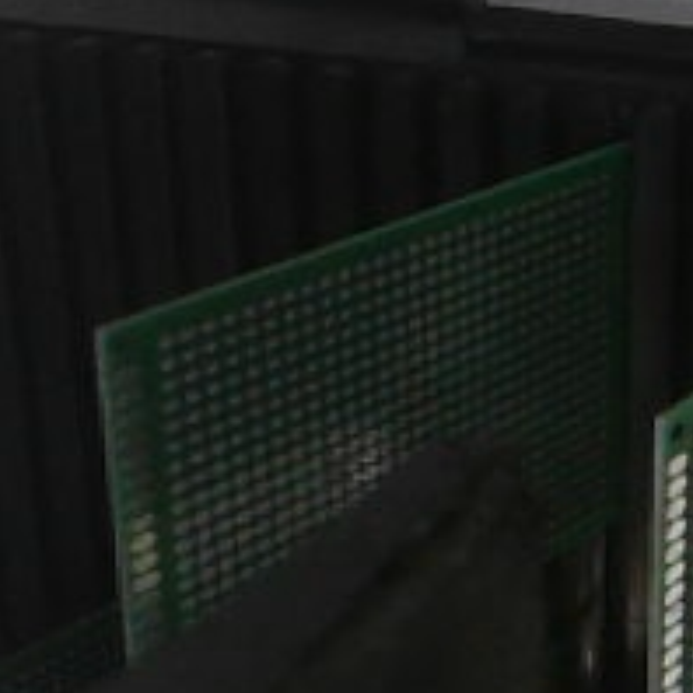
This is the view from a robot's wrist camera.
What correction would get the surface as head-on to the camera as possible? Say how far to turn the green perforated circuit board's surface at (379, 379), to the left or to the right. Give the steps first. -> Normal (right, down, forward): (0.63, 0.31, -0.71)
Result: turn it 43 degrees left
